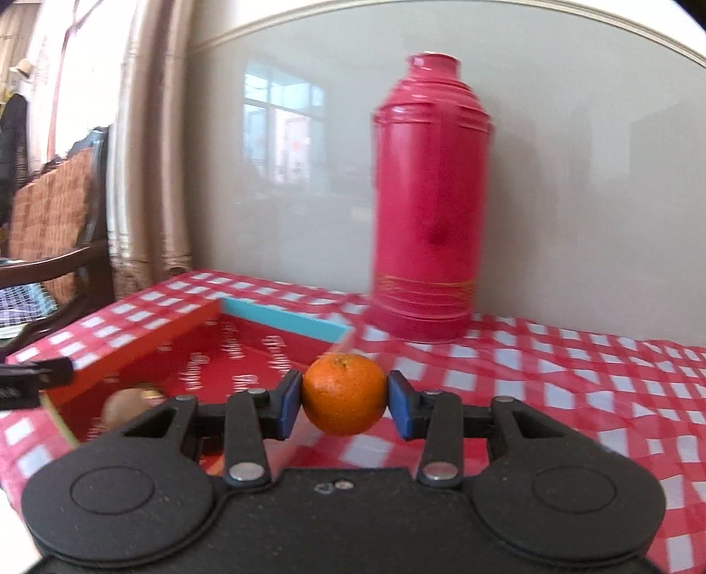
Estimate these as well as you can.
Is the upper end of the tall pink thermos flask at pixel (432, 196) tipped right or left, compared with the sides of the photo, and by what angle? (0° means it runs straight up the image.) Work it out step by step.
Ends: upper (432, 53); lower (419, 341)
Result: Right by 3°.
